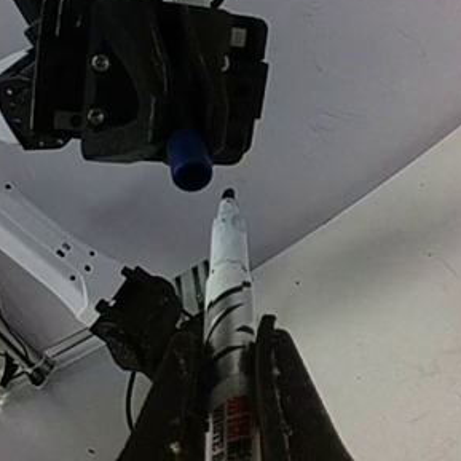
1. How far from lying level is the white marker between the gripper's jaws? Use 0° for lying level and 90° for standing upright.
1 deg
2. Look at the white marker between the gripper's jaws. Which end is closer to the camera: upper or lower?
the lower end
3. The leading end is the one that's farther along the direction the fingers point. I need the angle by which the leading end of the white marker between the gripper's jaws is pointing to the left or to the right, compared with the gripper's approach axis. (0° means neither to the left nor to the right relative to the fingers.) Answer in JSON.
{"direction": "none", "degrees": 0}
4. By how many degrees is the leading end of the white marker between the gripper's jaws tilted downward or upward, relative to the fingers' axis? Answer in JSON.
{"direction": "down", "degrees": 8}
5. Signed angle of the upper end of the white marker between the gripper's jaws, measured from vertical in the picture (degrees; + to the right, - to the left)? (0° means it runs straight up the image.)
-1
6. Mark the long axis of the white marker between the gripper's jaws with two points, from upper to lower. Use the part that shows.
(227,190) and (232,460)
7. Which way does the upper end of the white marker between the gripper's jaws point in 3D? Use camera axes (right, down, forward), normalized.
x=-0.01, y=-0.56, z=0.83
